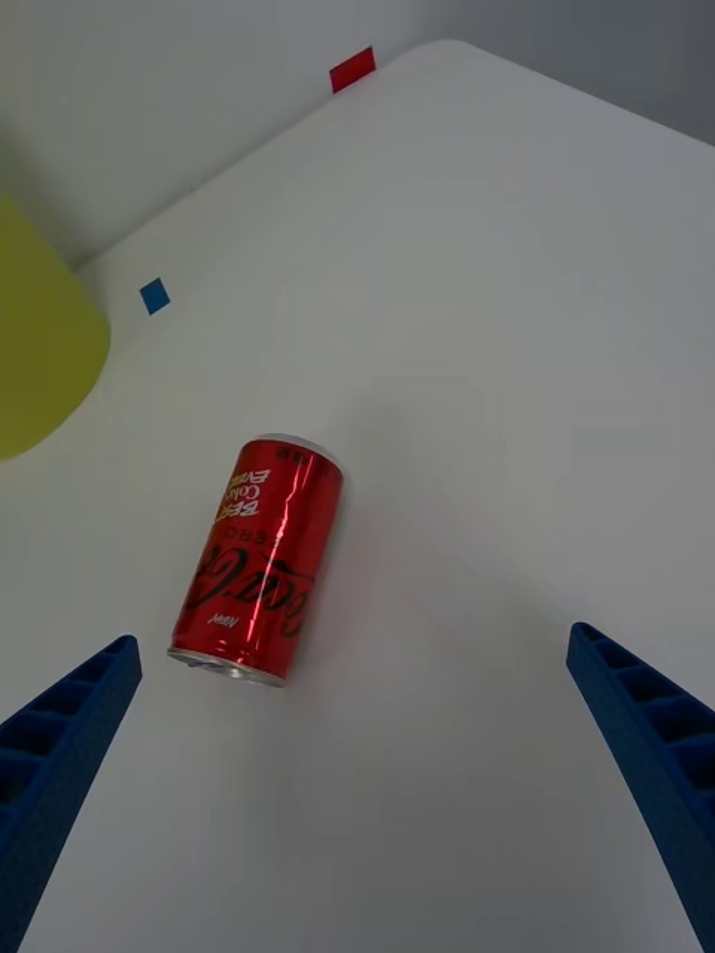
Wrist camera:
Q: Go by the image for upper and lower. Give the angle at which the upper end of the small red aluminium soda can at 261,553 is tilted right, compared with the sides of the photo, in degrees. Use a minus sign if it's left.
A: 18
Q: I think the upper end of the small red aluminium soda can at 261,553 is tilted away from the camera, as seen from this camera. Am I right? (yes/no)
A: Yes
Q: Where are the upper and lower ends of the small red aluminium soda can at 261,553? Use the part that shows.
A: 299,439 and 222,673
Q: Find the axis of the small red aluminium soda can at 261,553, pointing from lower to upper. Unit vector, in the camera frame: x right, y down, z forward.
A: x=0.23, y=-0.87, z=0.44
